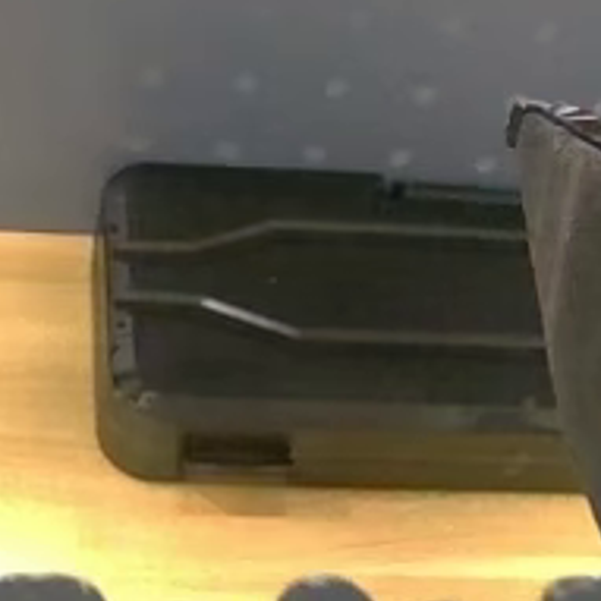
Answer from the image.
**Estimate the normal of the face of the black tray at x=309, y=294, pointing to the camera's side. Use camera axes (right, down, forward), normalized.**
(0.24, -0.57, -0.78)

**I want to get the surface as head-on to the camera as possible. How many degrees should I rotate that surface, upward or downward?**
Turn it 37° down.

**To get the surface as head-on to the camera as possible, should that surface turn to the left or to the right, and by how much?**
Turn it 17° left.

